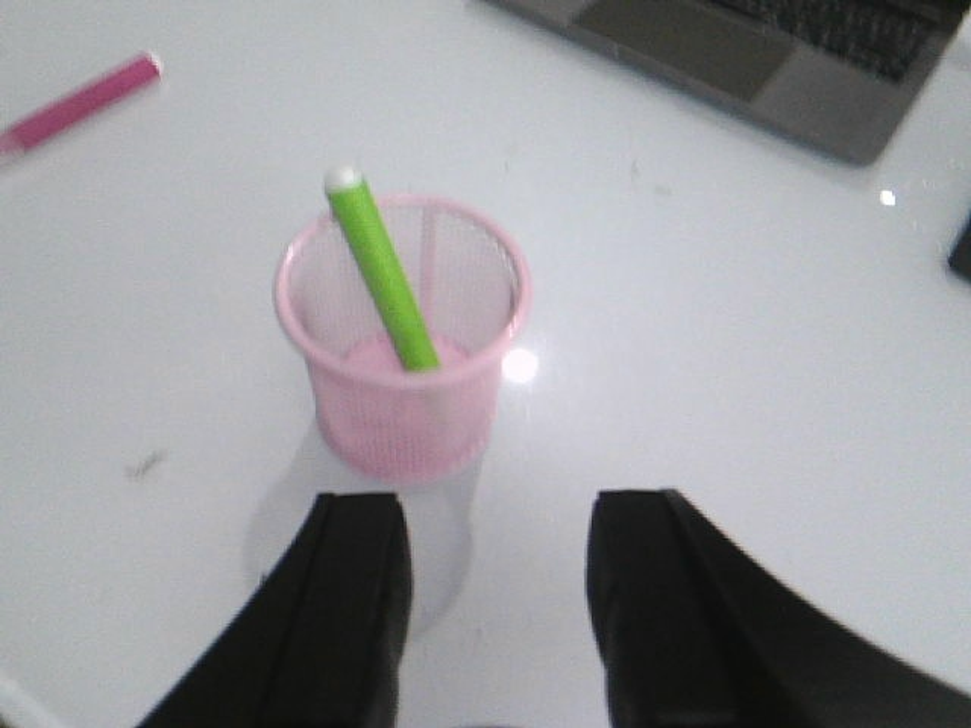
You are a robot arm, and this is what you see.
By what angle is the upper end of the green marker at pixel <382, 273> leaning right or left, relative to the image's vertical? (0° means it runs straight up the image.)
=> Left by 24°.
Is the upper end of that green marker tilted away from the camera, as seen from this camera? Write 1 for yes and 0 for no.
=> 0
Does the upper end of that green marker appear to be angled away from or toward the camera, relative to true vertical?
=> Away.
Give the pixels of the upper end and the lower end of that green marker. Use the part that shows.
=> <336, 169> and <425, 372>
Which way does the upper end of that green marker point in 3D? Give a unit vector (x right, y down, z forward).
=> [-0.30, -0.79, -0.54]
